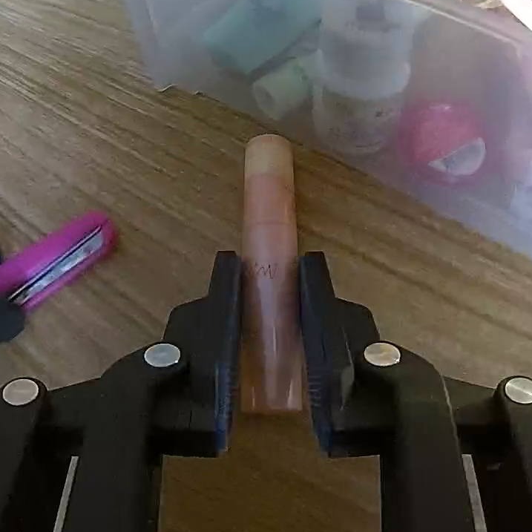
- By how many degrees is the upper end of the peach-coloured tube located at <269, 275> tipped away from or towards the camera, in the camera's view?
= 23° away
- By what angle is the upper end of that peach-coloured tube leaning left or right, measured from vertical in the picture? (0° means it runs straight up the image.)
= 1° left
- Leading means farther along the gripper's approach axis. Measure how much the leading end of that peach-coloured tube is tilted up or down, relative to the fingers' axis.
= 40° up
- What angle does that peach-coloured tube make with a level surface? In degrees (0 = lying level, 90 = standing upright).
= 2°
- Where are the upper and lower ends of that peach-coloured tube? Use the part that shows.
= <266, 134> and <272, 415>
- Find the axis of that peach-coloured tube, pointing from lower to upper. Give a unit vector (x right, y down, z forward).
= x=-0.02, y=-0.93, z=0.37
